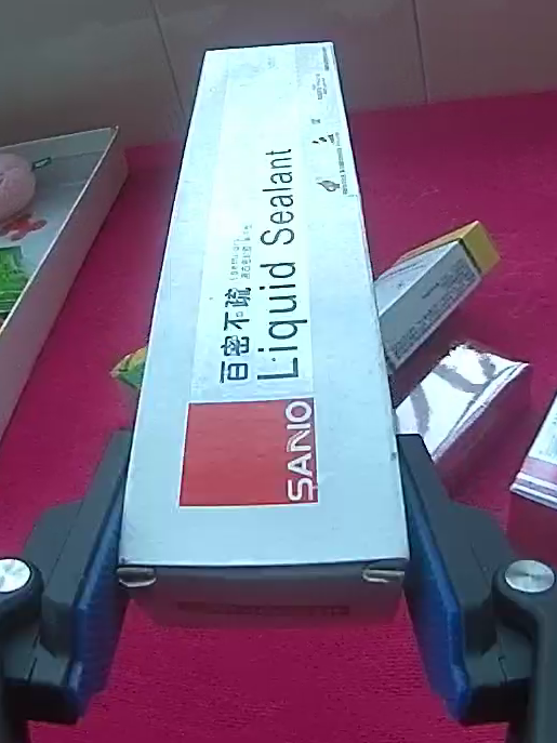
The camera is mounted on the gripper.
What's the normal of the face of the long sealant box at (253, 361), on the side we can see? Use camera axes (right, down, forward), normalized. [-0.09, -0.60, -0.79]
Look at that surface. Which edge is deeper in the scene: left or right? The left edge
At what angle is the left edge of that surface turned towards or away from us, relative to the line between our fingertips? 6 degrees away from us
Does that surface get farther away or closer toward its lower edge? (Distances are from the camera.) Closer
